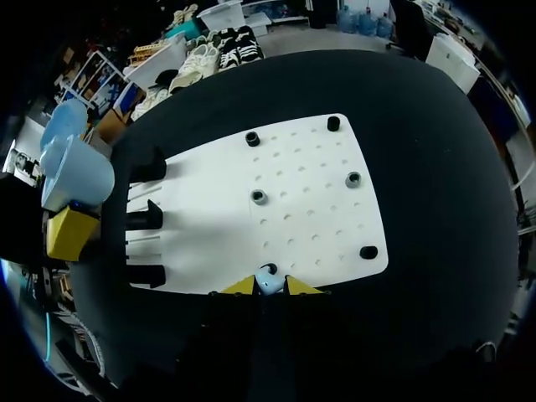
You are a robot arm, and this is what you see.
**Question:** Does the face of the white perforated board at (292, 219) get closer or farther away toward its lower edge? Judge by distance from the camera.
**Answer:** closer

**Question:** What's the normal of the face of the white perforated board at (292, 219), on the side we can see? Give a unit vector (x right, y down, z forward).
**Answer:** x=-0.22, y=-0.27, z=-0.94

